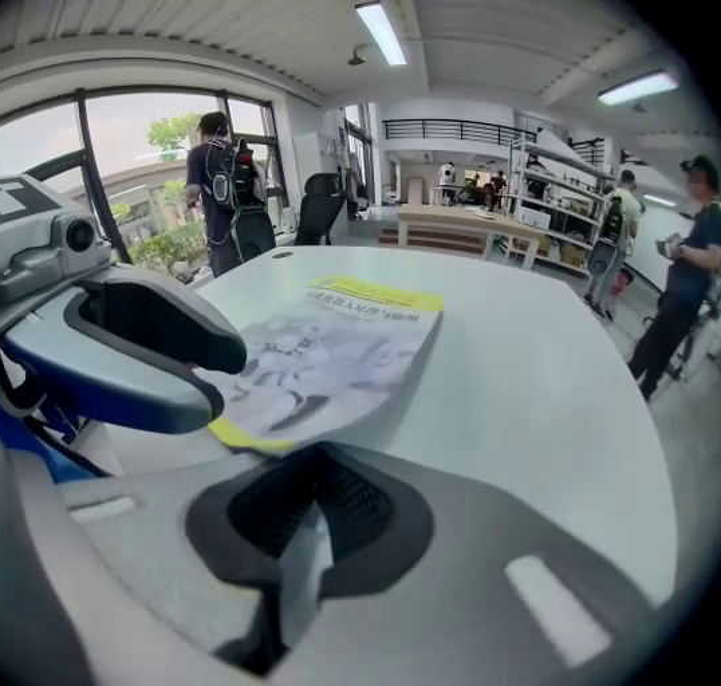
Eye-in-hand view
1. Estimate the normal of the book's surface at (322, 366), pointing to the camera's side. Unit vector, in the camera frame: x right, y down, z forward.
(0.05, -0.74, -0.67)
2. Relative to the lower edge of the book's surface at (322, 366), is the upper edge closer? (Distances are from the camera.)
No.
